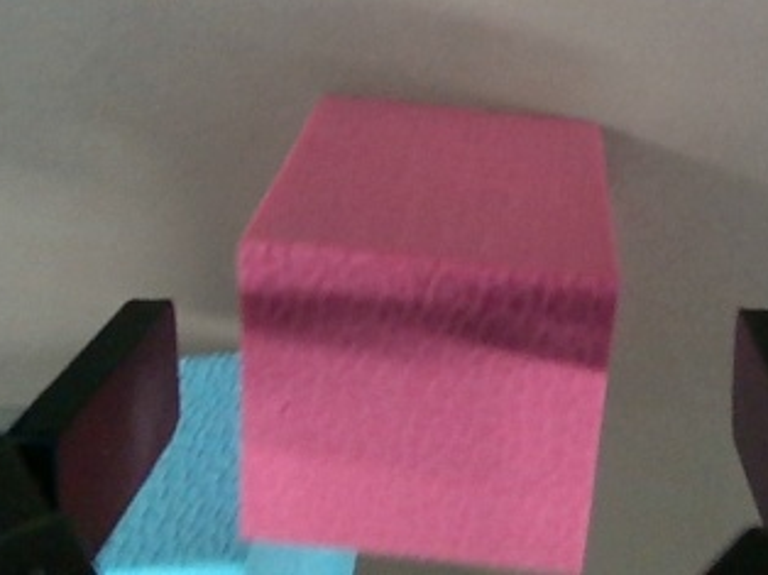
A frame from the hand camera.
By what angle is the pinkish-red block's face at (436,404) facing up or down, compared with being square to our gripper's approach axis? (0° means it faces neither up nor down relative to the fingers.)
10 degrees down.
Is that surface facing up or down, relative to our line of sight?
Down.
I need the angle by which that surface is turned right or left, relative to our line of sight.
7 degrees left.
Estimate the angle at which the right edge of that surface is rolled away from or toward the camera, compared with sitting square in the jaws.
2 degrees toward the camera.
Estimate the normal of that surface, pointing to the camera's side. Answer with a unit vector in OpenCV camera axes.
x=-0.15, y=0.53, z=-0.83
